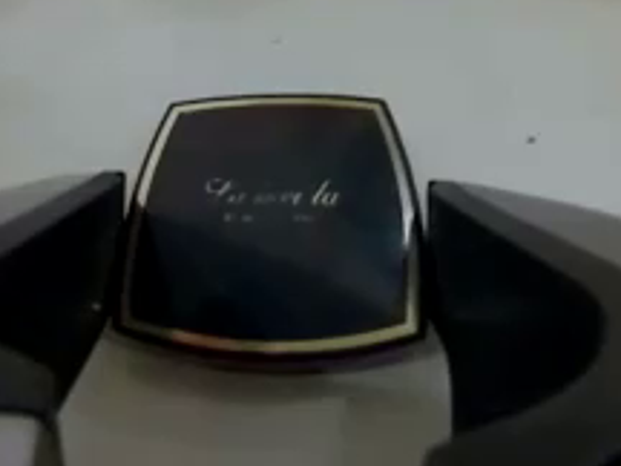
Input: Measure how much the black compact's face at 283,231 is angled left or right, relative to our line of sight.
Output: left by 4°
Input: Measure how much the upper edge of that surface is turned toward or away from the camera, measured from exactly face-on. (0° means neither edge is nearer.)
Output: away by 22°
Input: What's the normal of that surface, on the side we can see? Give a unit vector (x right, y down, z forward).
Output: (-0.02, -0.38, -0.93)
